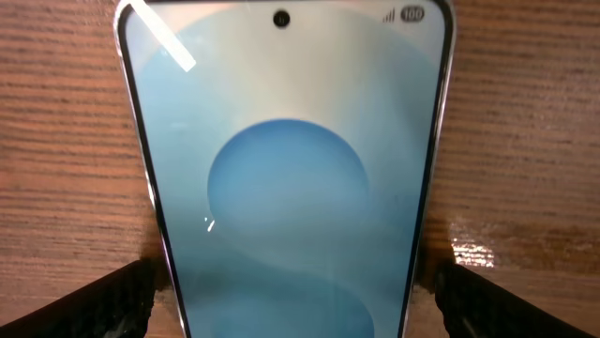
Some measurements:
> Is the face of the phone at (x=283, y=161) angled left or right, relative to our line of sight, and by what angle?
3 degrees left
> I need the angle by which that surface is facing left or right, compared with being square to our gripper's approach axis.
0 degrees
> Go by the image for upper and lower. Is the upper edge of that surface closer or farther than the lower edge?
closer
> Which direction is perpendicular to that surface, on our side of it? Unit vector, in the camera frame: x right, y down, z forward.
x=0.00, y=0.37, z=-0.93
